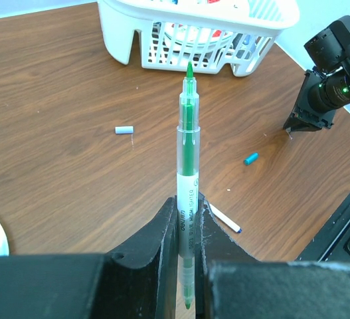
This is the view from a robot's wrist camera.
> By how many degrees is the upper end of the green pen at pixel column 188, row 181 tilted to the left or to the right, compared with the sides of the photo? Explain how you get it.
Ends: upper column 190, row 62; lower column 186, row 308
Result: 1° to the right
